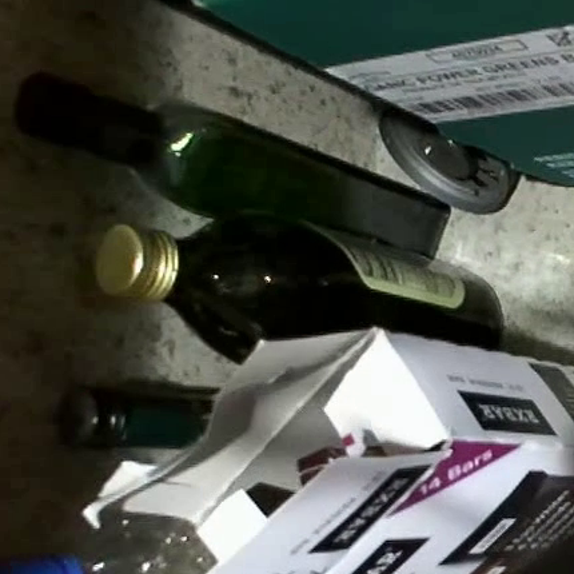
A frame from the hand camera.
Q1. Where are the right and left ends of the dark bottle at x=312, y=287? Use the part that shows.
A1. x=504, y=303 and x=95, y=268

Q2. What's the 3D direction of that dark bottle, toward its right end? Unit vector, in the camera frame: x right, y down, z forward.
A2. [0.85, 0.06, 0.52]

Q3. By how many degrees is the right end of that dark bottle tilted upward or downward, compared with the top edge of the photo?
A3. 5° down

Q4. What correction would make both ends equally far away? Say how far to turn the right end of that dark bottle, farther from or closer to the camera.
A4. turn it 34° closer to the camera

